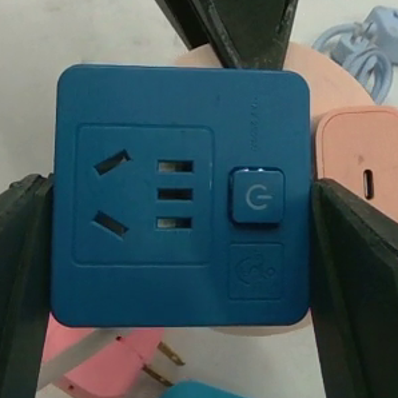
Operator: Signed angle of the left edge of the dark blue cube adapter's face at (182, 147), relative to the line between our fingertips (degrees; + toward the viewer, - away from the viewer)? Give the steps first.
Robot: Normal (right, down, forward): x=0.10, y=0.06, z=-0.99
Line between the fingertips: x=1.00, y=0.00, z=0.02
Result: 5
